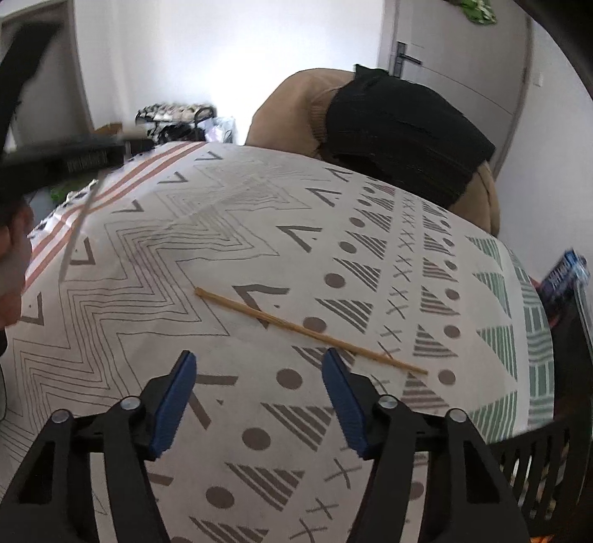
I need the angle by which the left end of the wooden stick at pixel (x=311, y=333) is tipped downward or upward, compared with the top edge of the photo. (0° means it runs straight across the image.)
20 degrees up
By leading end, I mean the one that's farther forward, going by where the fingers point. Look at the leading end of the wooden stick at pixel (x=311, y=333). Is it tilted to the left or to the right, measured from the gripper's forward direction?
Left
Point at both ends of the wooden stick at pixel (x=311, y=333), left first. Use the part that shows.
(x=194, y=289) and (x=427, y=373)
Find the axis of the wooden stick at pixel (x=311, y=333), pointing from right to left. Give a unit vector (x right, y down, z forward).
x=-0.94, y=-0.32, z=0.11
